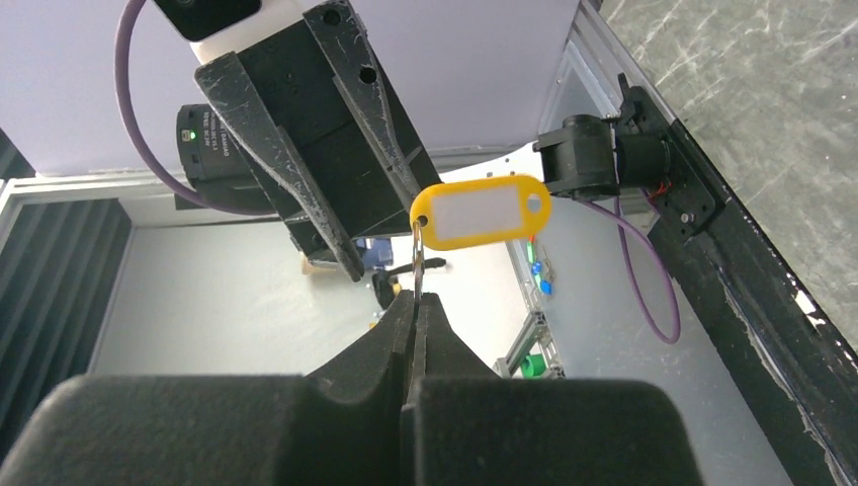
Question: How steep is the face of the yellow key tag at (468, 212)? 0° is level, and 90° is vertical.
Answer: 81°

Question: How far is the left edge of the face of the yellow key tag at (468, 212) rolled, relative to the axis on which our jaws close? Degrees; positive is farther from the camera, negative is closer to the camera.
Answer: -2

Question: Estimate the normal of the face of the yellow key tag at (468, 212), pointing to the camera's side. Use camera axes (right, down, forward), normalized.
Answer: x=0.00, y=0.05, z=-1.00

